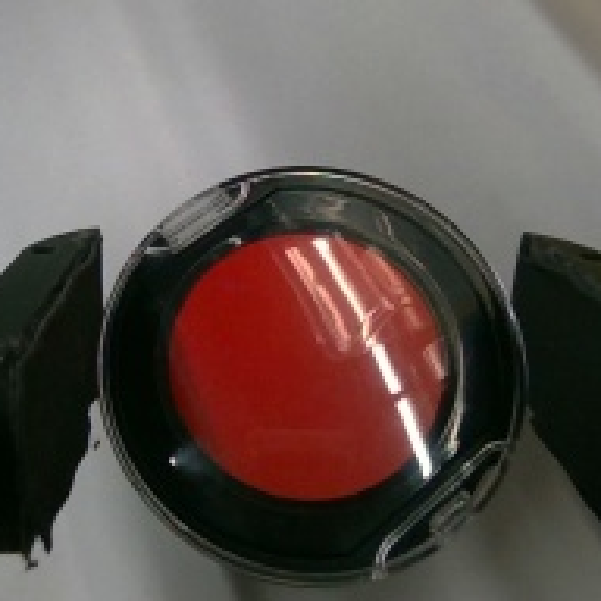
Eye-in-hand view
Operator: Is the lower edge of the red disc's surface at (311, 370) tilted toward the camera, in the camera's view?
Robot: yes
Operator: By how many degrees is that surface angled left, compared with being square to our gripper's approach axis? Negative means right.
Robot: 4
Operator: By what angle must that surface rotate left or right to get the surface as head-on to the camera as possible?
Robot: turn it 4° left
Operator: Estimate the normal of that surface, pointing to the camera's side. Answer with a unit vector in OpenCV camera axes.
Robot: x=0.04, y=-0.36, z=-0.93
